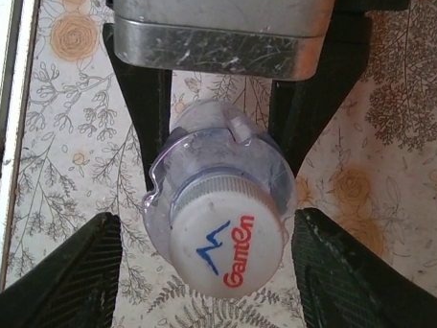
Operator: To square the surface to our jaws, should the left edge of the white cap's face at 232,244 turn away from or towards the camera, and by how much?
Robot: Turn it away from the camera by 3 degrees.
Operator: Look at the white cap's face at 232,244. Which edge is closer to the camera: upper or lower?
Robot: The upper edge.
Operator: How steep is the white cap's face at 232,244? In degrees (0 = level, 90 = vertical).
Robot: 12 degrees.
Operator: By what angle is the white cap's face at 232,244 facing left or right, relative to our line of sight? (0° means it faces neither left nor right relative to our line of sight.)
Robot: Right by 8 degrees.
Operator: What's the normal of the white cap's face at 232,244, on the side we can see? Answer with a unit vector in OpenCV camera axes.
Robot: x=0.09, y=0.30, z=-0.95
